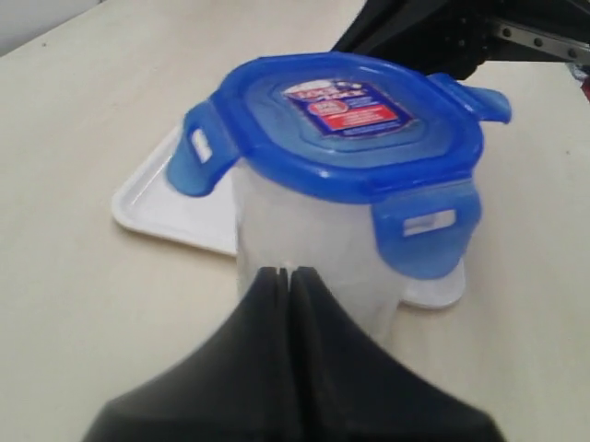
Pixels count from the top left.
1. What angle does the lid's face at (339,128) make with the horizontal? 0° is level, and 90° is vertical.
1 degree.
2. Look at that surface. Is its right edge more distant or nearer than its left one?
More distant.
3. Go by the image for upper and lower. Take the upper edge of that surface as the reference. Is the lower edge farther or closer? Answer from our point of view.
Closer.
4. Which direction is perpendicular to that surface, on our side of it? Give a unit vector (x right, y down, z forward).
[0.08, -0.74, -0.67]
